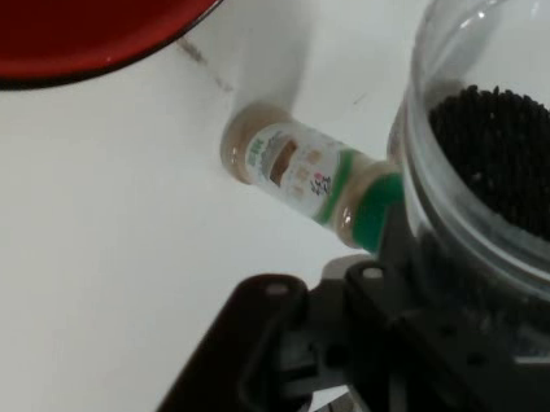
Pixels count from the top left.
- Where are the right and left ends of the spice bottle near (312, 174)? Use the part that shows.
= (393, 222) and (229, 125)
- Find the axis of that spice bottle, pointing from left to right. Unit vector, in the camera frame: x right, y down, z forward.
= (0.65, 0.43, -0.62)
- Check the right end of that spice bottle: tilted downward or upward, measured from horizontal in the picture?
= down
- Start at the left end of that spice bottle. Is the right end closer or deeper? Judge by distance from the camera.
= closer
